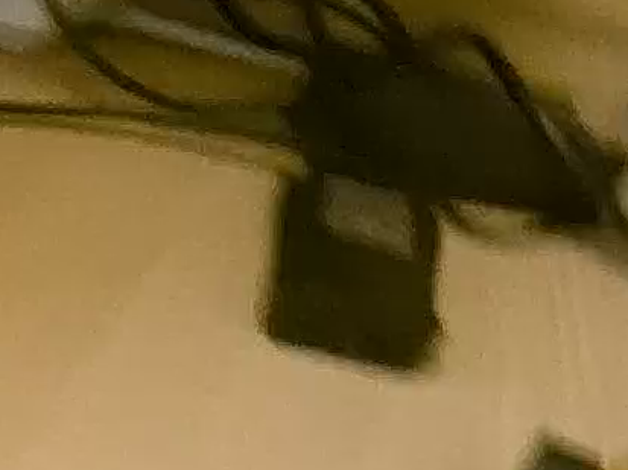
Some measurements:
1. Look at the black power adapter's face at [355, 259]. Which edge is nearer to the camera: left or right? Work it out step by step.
Normal (right, down, forward): [0.34, -0.81, -0.47]
Result: the left edge
